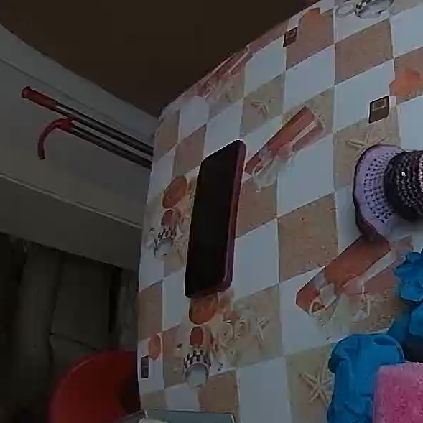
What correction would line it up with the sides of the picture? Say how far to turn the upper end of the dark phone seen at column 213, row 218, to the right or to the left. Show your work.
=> Ends: upper column 227, row 138; lower column 206, row 299
Result: turn it 7 degrees left
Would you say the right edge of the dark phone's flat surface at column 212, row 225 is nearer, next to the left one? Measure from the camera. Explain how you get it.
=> Normal (right, down, forward): x=-0.77, y=-0.32, z=-0.55
Result: yes
